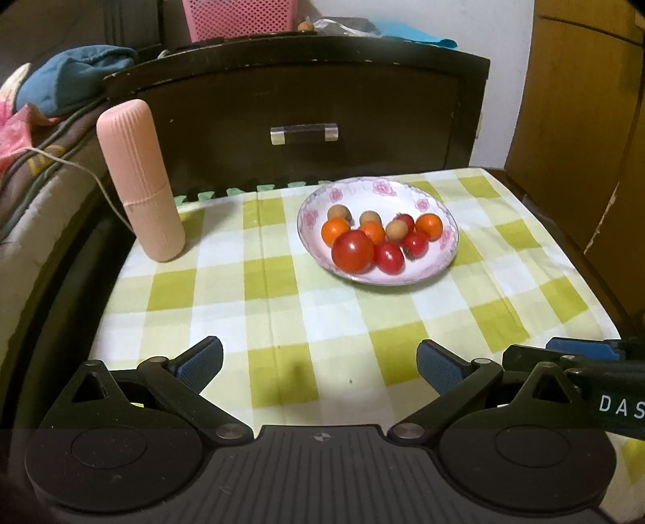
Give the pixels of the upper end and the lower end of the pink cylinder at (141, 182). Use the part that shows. (117, 105) and (172, 258)
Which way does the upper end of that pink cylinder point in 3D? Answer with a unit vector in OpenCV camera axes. x=0.01, y=-0.69, z=-0.72
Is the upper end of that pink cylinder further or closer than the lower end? closer
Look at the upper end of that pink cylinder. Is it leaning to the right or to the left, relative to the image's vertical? left
